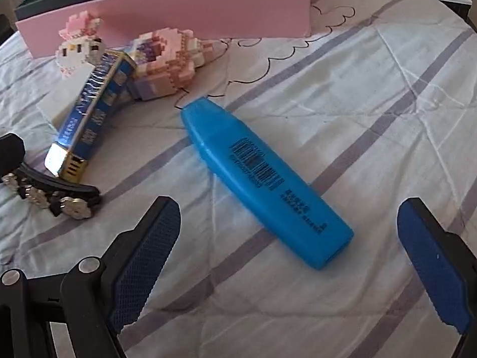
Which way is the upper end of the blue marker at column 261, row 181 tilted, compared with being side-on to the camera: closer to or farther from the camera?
farther
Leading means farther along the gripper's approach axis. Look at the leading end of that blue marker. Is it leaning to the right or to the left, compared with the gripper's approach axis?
left
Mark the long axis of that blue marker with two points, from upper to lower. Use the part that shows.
column 189, row 103 and column 336, row 255
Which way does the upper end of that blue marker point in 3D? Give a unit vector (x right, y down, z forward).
x=-0.58, y=-0.65, z=0.50
